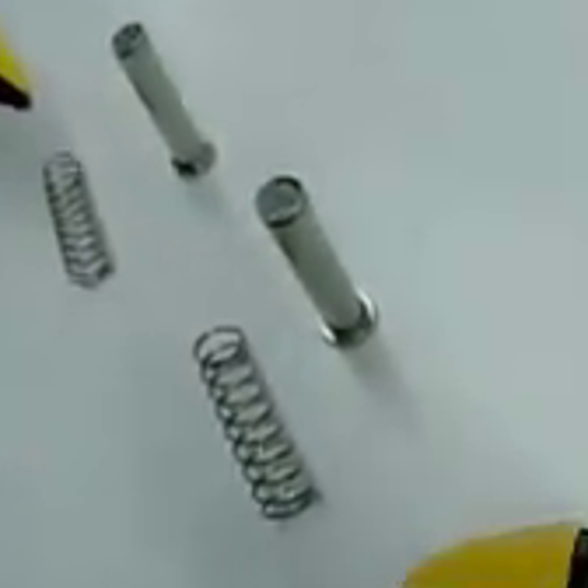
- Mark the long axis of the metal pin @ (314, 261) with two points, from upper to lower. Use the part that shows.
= (269, 181) and (362, 341)
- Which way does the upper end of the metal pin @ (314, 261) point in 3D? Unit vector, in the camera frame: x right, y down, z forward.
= (-0.33, -0.48, -0.82)
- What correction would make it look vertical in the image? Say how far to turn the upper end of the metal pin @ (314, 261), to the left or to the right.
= turn it 30 deg right
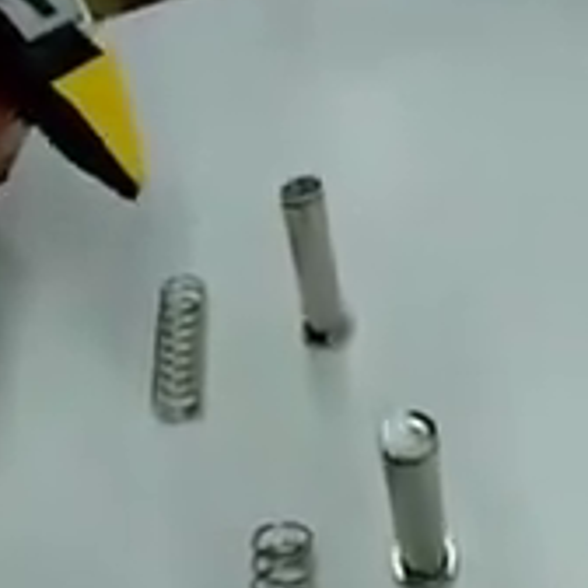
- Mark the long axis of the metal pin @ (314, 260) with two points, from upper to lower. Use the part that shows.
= (299, 176) and (330, 345)
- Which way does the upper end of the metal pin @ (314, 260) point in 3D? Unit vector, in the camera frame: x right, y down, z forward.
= (-0.18, -0.69, -0.70)
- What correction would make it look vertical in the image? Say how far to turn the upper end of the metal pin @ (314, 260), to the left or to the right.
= turn it 10 deg right
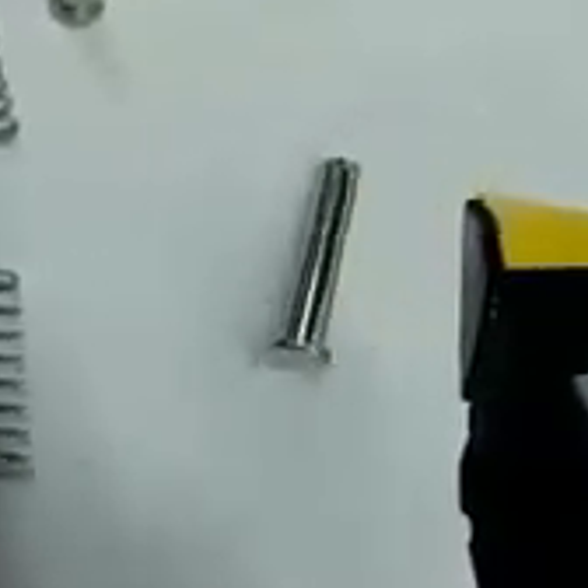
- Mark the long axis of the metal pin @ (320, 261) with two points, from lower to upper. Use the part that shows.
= (296, 362) and (342, 158)
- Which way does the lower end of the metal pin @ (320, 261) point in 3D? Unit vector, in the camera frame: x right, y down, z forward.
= (-0.20, 0.91, -0.36)
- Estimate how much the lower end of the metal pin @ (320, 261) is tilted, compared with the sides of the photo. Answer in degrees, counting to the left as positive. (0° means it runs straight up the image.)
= 13
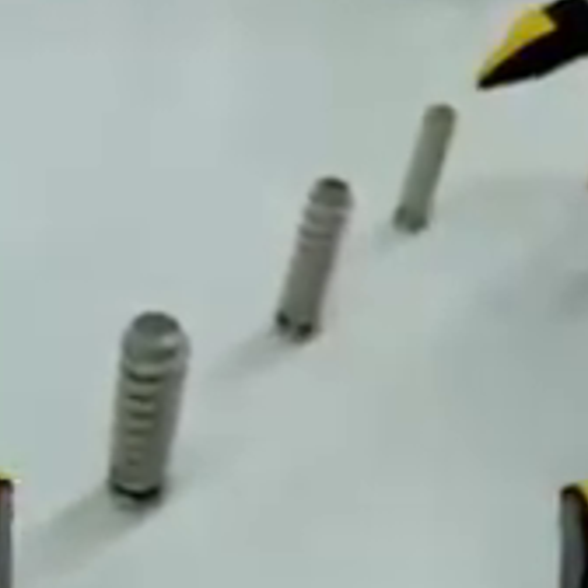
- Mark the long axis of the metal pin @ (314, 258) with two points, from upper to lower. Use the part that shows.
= (336, 178) and (292, 337)
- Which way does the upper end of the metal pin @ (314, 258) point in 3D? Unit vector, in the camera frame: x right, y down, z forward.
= (0.21, -0.78, -0.59)
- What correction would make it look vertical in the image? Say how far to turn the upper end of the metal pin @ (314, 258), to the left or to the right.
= turn it 16 deg left
